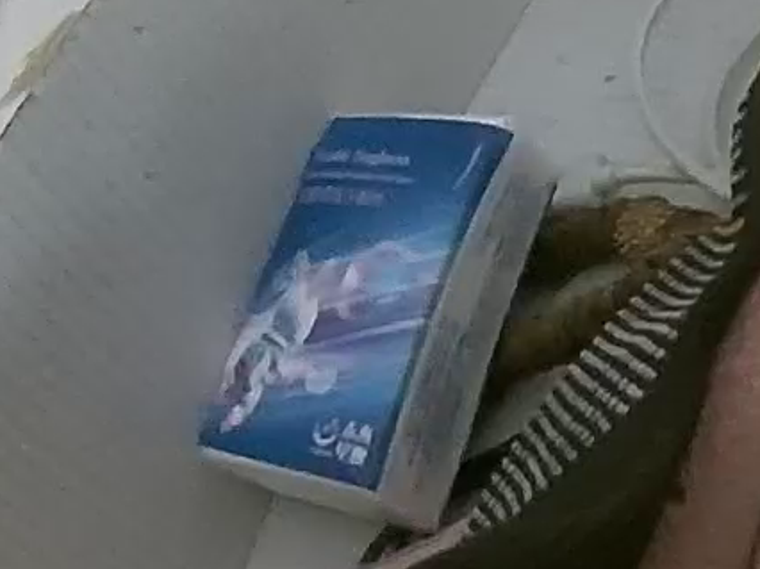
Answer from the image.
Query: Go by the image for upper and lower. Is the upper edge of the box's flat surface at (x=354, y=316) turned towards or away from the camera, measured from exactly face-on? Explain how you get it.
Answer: Normal (right, down, forward): x=-0.54, y=-0.45, z=-0.71
Result: away from the camera
